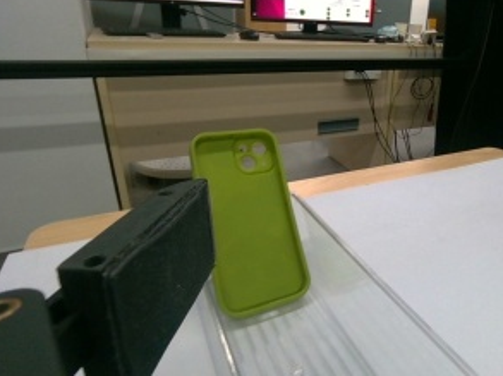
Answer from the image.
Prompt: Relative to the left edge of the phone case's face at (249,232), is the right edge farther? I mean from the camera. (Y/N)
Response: Y

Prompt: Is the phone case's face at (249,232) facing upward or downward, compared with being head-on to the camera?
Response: up

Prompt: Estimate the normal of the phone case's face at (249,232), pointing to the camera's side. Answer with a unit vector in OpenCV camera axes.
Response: [0.15, -0.26, -0.95]

